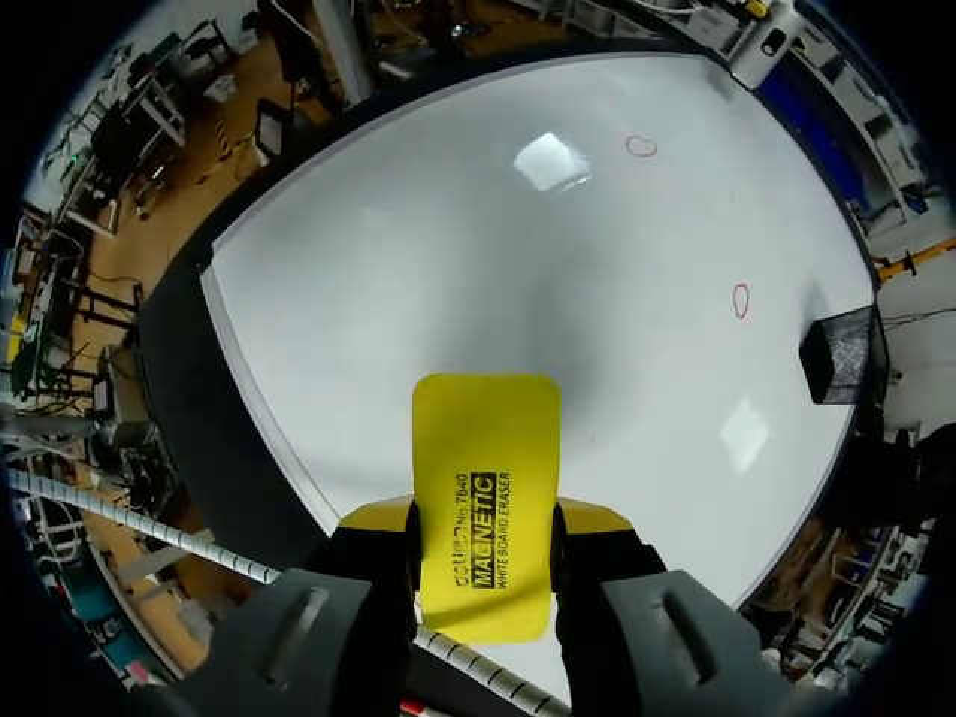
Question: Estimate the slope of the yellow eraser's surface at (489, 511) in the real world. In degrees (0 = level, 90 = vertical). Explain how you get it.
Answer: Normal (right, down, forward): (-0.01, -0.17, -0.99)
Up: (0.01, -0.12, -0.99)
Result: 3 deg

